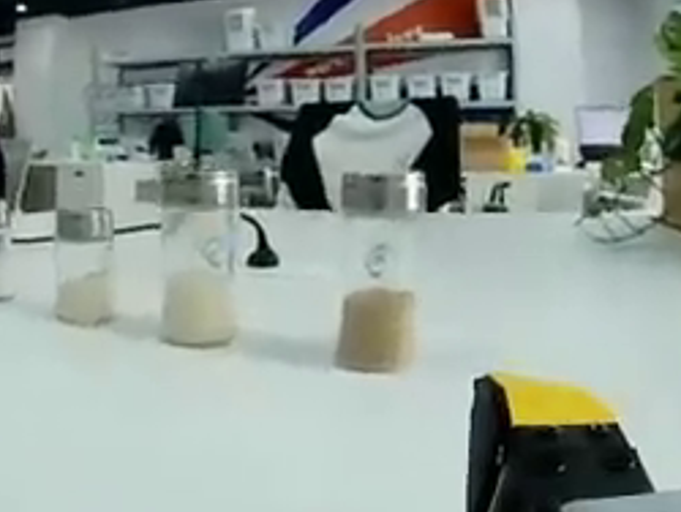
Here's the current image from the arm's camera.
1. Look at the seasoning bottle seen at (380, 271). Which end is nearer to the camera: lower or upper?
The upper end
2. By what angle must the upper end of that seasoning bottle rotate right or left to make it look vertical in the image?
Turn it left by 5 deg
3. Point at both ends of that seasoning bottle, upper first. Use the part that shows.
(386, 172) and (369, 370)
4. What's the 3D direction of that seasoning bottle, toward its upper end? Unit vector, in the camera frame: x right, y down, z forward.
x=0.05, y=-0.98, z=-0.18
